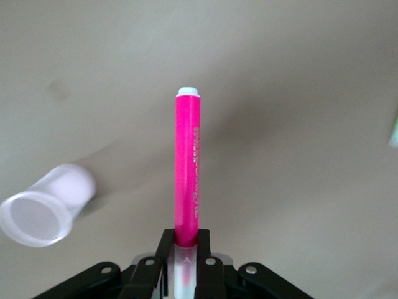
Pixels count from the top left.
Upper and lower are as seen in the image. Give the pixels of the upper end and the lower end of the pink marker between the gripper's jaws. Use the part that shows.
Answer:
x=188, y=87 and x=187, y=247
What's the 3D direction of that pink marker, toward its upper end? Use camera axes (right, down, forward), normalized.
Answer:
[0.01, -1.00, -0.09]
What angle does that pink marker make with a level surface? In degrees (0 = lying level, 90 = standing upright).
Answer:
17 degrees
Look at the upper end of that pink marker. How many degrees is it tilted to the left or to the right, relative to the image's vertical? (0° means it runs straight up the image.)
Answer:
to the right by 1 degree
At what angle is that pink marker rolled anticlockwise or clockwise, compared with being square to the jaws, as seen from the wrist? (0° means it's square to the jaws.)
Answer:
clockwise by 2 degrees
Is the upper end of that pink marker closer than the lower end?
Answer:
yes
